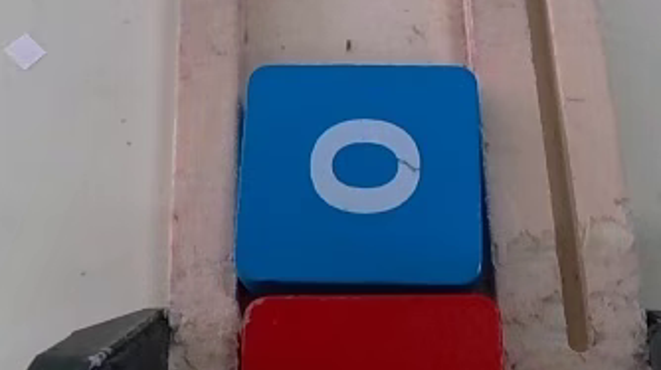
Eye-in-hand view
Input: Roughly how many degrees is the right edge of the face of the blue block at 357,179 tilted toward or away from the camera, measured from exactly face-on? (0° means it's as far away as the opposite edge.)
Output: 3 deg away
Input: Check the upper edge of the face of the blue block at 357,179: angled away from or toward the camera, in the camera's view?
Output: away
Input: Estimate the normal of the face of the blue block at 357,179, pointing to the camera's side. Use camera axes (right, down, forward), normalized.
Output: [0.02, -0.46, -0.89]
